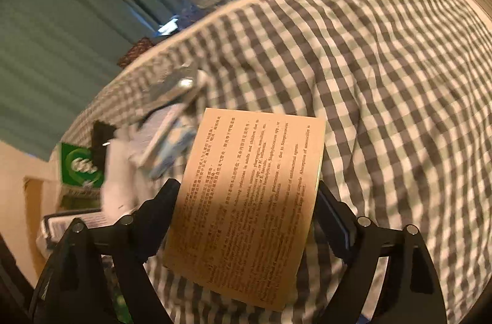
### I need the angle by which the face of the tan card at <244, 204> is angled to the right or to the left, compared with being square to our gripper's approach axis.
left by 13°

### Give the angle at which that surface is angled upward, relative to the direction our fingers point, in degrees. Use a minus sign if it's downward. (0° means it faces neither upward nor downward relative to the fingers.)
34

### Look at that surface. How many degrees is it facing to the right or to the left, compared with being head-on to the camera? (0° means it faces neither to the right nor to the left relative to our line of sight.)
left by 11°

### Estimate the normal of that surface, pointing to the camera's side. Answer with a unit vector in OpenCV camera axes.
(-0.18, -0.16, -0.97)

